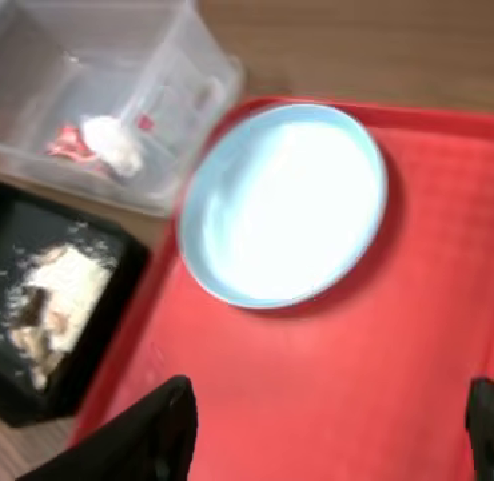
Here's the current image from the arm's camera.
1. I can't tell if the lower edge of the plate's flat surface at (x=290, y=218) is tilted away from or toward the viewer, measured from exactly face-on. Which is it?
Toward.
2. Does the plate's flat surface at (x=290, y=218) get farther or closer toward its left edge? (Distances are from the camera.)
Farther.
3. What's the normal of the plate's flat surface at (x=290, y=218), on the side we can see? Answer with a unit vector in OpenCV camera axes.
x=-0.49, y=-0.33, z=-0.80
